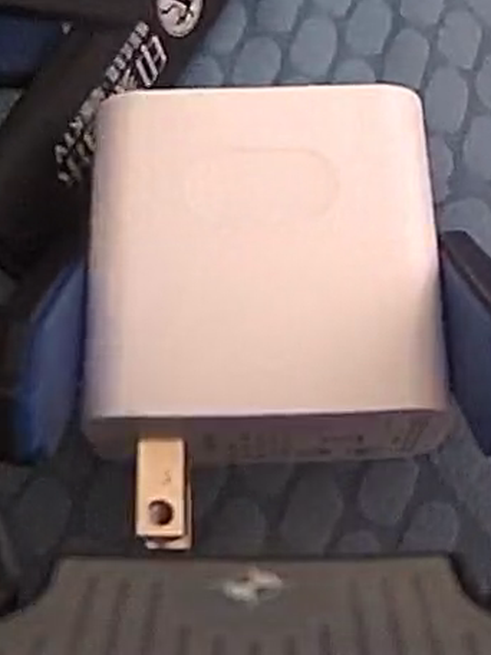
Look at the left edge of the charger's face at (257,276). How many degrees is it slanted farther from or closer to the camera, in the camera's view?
farther by 1 degree
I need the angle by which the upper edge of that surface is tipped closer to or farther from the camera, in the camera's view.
farther by 18 degrees
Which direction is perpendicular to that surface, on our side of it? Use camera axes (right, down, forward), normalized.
x=-0.02, y=-0.27, z=-0.96
